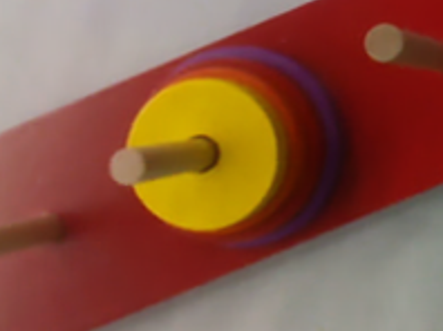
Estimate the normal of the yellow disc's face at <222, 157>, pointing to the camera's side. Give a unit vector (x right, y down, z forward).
[-0.39, 0.02, -0.92]
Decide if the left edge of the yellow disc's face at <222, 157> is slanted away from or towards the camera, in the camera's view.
Away from the camera.
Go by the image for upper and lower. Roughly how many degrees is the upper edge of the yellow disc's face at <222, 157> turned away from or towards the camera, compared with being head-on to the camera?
Towards the camera by 1 degree.
